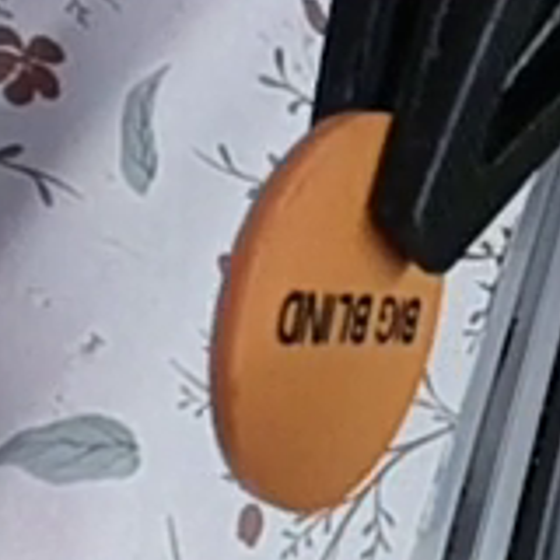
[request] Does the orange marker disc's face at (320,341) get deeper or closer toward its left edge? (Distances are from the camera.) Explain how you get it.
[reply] Normal (right, down, forward): x=0.77, y=0.19, z=-0.60
Result: closer
